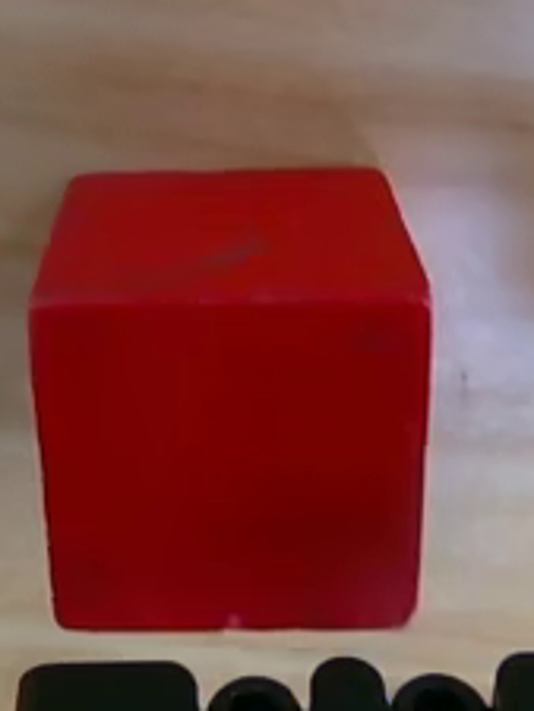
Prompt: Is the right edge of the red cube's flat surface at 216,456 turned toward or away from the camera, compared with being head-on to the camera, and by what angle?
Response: 0 deg

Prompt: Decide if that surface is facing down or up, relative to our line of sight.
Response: down

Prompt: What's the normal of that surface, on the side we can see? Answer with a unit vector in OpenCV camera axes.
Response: x=0.04, y=0.43, z=-0.90

